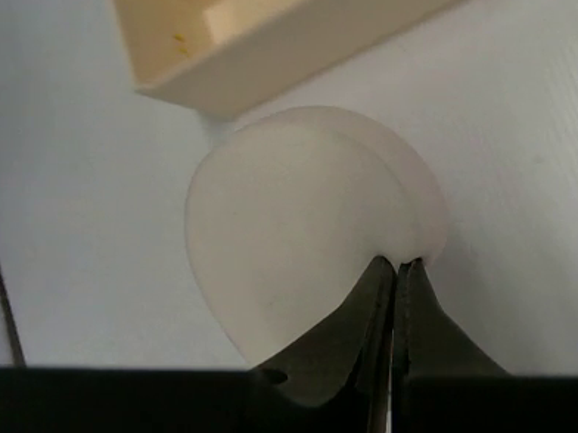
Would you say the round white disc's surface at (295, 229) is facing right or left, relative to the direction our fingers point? left
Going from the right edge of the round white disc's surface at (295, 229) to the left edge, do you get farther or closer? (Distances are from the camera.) farther
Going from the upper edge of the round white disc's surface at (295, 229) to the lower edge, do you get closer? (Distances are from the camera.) no
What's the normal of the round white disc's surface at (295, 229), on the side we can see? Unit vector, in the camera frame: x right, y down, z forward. x=-0.56, y=0.33, z=-0.76
